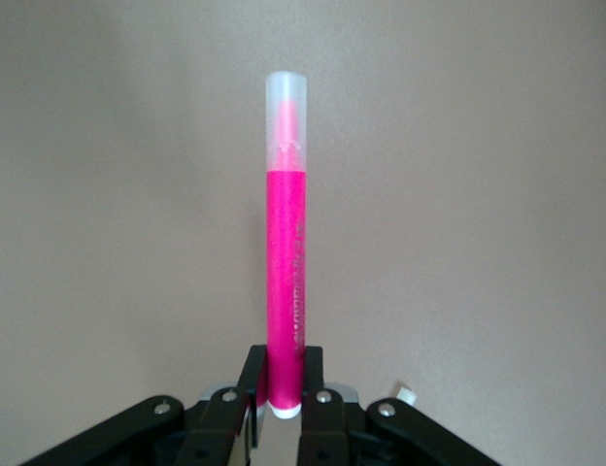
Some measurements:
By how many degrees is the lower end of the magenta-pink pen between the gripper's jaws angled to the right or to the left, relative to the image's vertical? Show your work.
Ends: lower (x=285, y=418); upper (x=286, y=71)
Result: 0°
